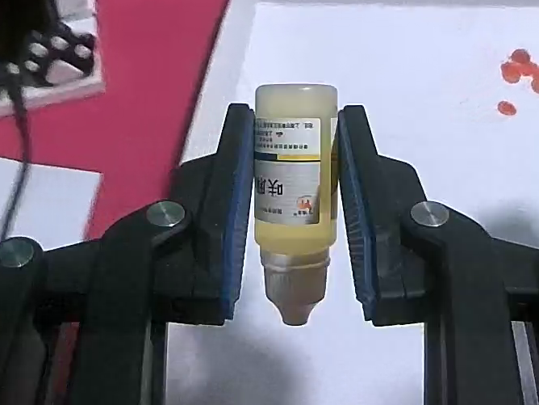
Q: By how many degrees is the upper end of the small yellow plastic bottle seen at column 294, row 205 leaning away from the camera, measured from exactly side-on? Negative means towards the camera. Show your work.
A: Ends: upper column 291, row 84; lower column 298, row 324
Axis, lower to upper (right, down, forward): [-0.03, -0.96, -0.27]
Result: -17
